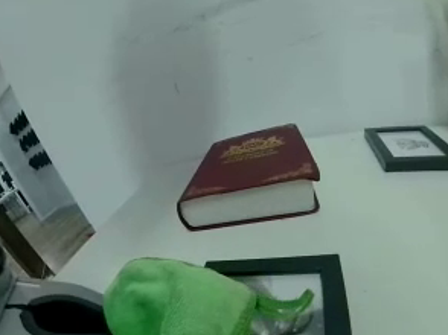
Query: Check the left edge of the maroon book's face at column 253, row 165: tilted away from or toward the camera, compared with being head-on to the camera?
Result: Away from the camera
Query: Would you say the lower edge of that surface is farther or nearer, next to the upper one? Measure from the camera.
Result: Nearer
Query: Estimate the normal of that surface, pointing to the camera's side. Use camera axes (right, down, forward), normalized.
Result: x=-0.29, y=-0.90, z=-0.34
